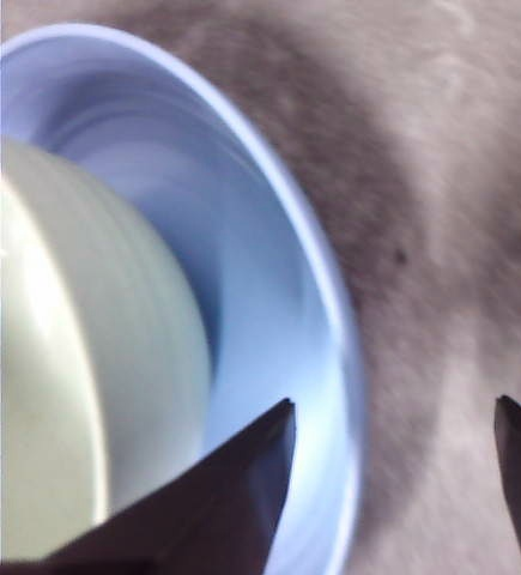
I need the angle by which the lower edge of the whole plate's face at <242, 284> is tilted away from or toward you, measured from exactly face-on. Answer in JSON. {"direction": "away", "degrees": 8}
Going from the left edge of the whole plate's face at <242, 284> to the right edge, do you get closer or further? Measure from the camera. Closer
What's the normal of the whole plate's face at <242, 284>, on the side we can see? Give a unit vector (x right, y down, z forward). (-0.65, 0.11, -0.76)
